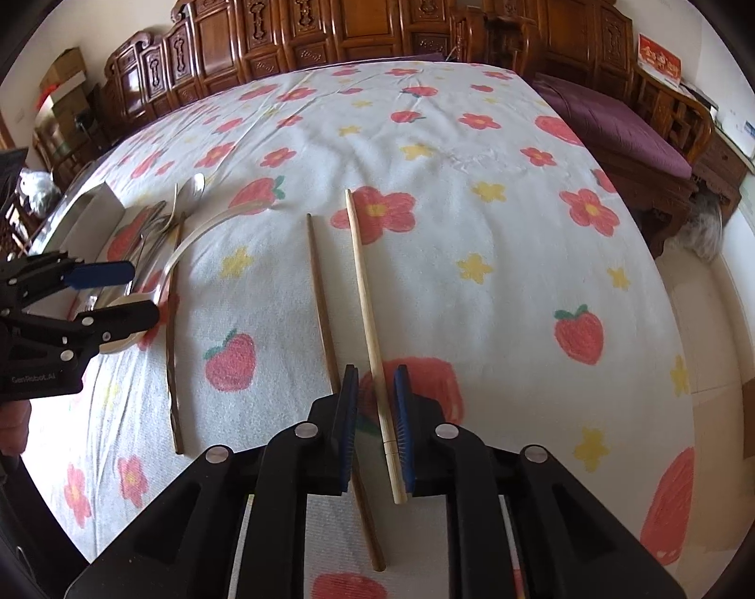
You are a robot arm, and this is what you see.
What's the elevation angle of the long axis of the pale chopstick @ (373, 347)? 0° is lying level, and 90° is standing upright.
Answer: 1 degree
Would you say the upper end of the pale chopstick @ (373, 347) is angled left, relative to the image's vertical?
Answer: yes
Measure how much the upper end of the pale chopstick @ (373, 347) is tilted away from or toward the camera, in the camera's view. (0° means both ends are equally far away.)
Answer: 33 degrees away from the camera
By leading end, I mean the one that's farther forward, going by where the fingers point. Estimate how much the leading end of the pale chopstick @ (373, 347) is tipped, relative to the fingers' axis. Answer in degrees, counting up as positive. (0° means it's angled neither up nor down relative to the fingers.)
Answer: 43
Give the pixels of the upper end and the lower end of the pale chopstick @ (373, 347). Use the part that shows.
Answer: (348, 188) and (400, 503)
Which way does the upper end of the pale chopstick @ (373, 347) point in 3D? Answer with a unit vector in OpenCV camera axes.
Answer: [-0.16, -0.83, 0.54]
